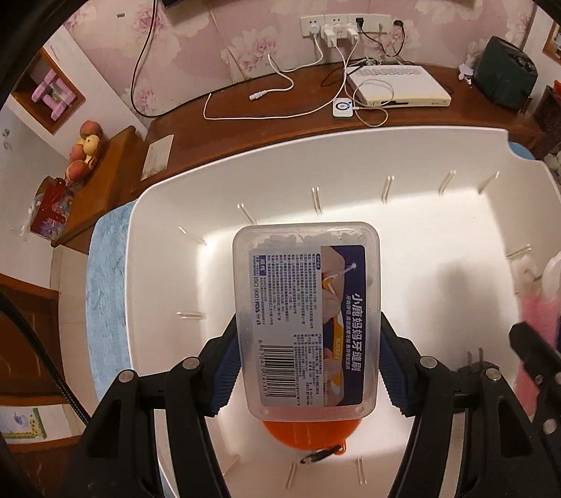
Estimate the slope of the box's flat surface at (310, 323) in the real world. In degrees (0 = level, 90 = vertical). 15 degrees.
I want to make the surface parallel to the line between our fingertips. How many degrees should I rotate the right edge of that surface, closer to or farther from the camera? Turn it farther from the camera by 2 degrees.
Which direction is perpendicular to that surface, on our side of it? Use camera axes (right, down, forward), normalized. x=-0.13, y=-0.05, z=-0.99
